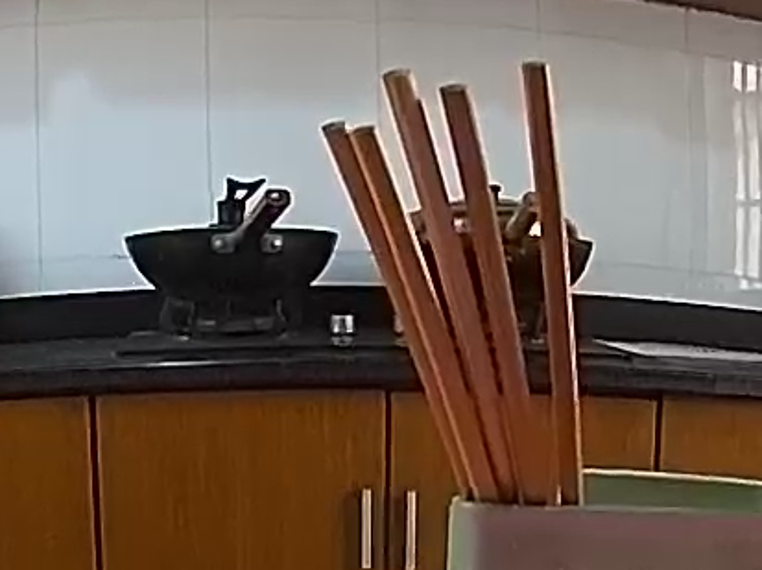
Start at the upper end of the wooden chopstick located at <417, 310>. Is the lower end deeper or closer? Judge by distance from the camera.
deeper
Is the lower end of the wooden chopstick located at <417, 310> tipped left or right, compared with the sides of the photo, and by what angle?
right by 21 degrees
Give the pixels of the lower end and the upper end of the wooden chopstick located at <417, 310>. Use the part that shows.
<486, 504> and <342, 119>
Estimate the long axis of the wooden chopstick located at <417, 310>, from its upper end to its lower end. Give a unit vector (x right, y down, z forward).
(0.33, 0.90, 0.29)
